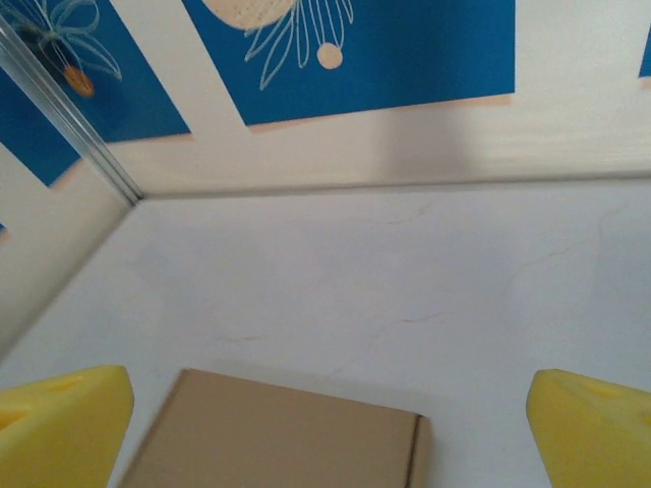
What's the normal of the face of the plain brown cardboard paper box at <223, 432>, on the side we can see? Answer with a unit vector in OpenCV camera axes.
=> x=-0.26, y=-0.66, z=-0.70
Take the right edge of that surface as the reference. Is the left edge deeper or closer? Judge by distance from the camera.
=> deeper
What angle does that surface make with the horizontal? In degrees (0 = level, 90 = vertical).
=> 4 degrees
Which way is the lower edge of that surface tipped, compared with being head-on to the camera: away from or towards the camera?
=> towards
